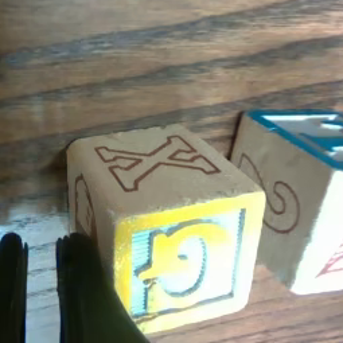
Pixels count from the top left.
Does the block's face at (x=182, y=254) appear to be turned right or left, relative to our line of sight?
Right
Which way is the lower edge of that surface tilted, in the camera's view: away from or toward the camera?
Away
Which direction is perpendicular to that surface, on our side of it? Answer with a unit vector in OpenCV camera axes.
[0.46, 0.43, -0.78]
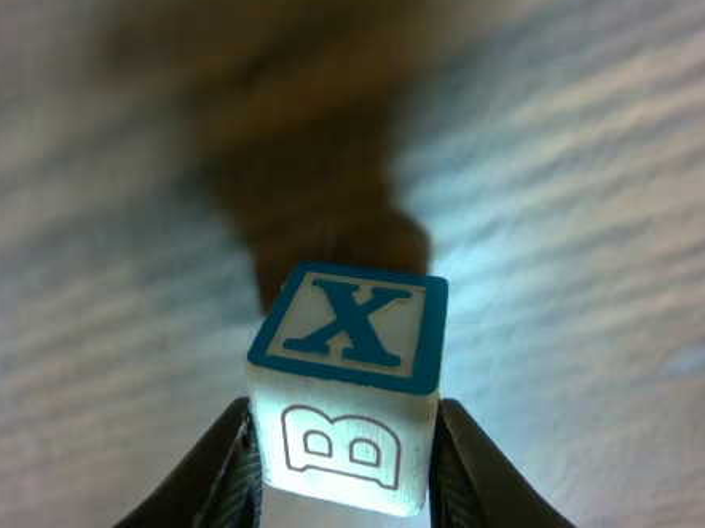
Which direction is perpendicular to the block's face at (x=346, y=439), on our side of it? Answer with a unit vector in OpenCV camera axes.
[-0.18, 0.49, -0.85]
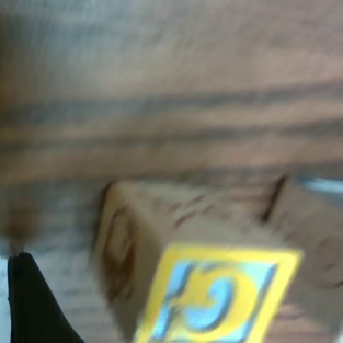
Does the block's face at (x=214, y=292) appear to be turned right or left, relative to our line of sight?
Right
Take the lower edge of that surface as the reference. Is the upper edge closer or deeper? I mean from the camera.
Closer
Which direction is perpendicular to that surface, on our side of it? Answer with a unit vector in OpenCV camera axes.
[0.45, 0.33, -0.83]
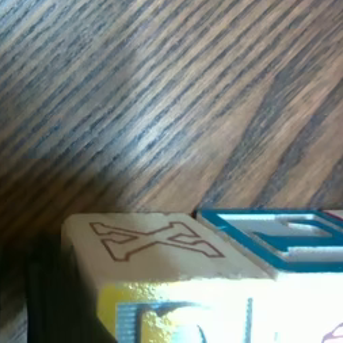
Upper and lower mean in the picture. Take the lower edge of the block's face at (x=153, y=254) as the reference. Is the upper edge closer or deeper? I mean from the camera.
Deeper
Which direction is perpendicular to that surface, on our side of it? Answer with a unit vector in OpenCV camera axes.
[0.06, -0.95, -0.32]
